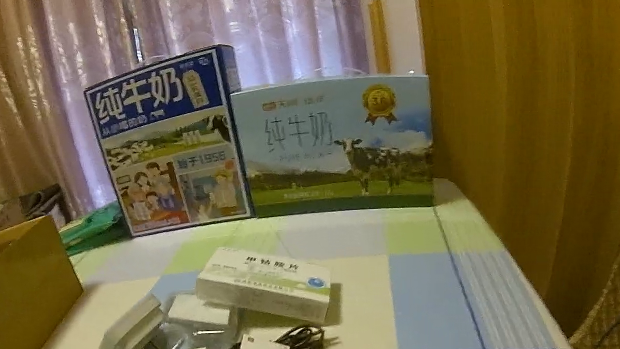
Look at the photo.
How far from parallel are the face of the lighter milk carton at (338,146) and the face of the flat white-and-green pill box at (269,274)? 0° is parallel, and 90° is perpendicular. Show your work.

Normal (right, down, forward): x=-0.07, y=0.28, z=-0.96
Other normal: x=0.16, y=-0.95, z=-0.26
Result: 88°

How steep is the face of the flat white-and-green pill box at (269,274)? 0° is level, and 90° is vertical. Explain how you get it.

Normal (right, down, forward): x=0.16, y=-0.95, z=-0.26
Up: x=-0.13, y=-0.95, z=-0.28
Result: 17°

